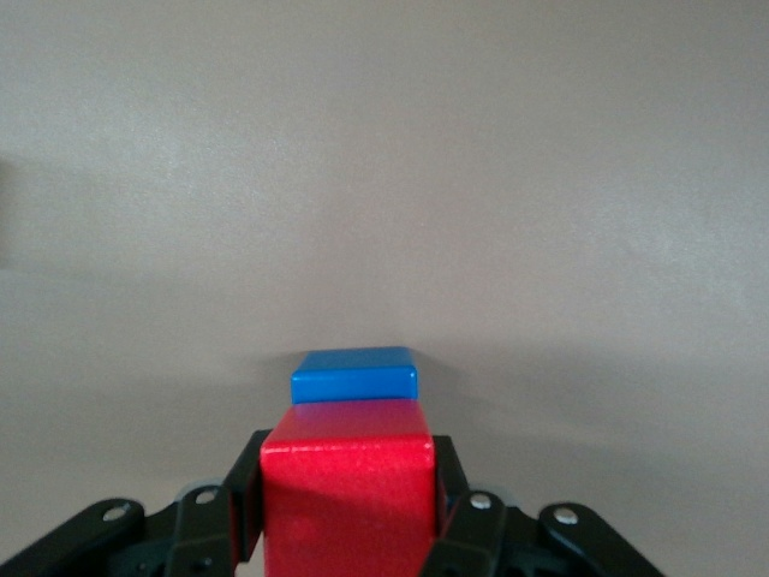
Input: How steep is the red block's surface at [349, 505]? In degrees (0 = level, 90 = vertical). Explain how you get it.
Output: Normal (right, down, forward): (0.02, 0.02, -1.00)
Up: (0.02, 0.05, -1.00)
Result: 2 degrees
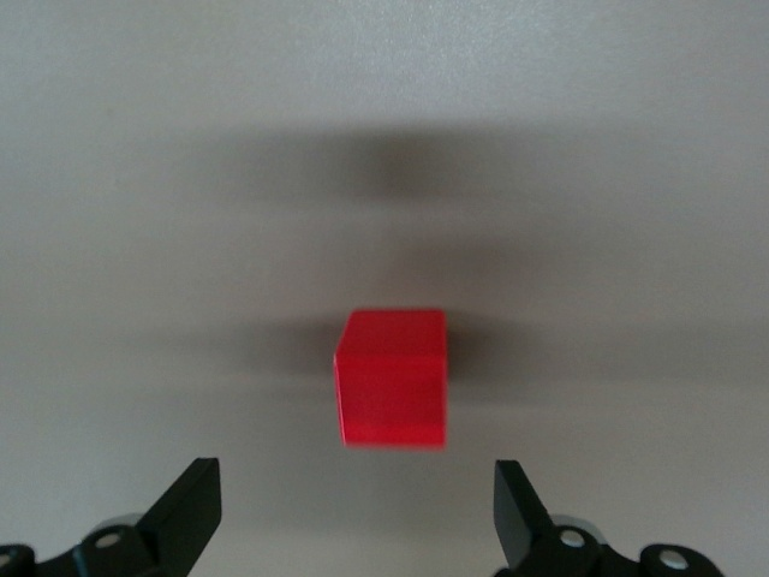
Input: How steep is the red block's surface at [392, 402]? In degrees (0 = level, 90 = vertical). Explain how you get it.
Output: Normal (right, down, forward): (-0.09, 0.36, -0.93)
Up: (-0.09, 0.40, -0.91)
Result: 2 degrees
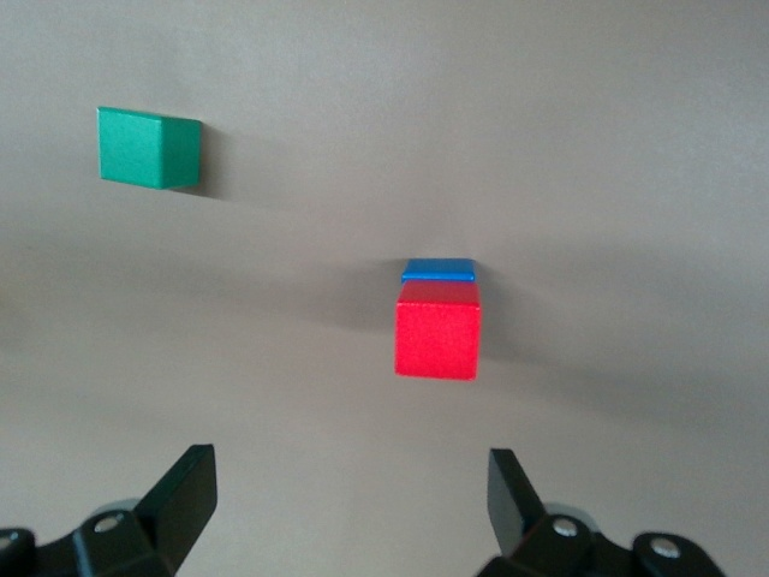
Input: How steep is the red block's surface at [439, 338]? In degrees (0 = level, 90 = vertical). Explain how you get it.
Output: Normal (right, down, forward): (-0.16, 0.23, -0.96)
Up: (-0.16, 0.27, -0.95)
Result: 2 degrees
